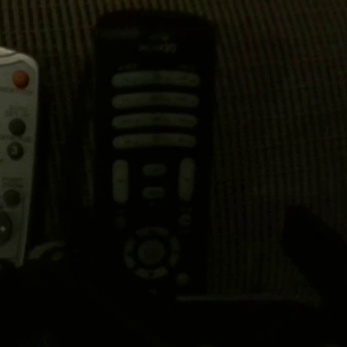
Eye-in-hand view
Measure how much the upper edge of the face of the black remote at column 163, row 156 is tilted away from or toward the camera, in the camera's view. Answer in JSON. {"direction": "toward", "degrees": 2}
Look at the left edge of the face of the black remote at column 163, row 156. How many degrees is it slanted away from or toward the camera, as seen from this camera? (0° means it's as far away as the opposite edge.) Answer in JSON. {"direction": "toward", "degrees": 7}
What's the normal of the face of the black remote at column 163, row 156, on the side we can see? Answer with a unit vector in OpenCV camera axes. (0.15, 0.08, -0.99)
